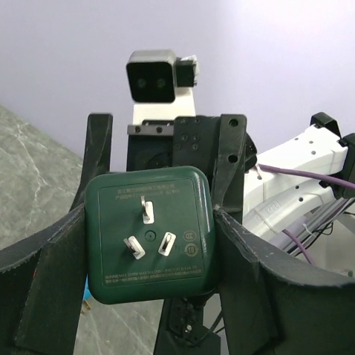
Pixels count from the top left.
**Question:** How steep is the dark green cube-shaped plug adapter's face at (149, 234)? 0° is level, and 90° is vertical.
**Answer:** 58 deg.

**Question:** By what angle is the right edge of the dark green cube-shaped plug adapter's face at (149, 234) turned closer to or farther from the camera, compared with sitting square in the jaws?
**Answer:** 0 deg.

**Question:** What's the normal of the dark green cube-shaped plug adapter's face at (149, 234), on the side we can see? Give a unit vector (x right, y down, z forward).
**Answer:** x=0.03, y=-0.22, z=-0.97

